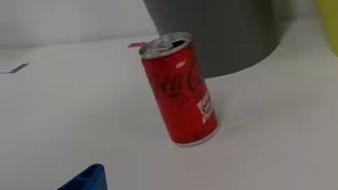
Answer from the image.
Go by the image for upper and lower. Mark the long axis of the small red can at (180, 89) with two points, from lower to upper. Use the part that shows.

(196, 143) and (164, 35)

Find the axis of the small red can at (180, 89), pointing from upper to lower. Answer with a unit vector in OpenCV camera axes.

(0.28, 0.87, 0.40)

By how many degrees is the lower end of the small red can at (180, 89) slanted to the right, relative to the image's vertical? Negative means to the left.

17

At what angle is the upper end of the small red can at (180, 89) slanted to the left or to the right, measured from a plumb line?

2° to the right

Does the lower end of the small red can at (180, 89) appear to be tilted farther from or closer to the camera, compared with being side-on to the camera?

farther from the camera

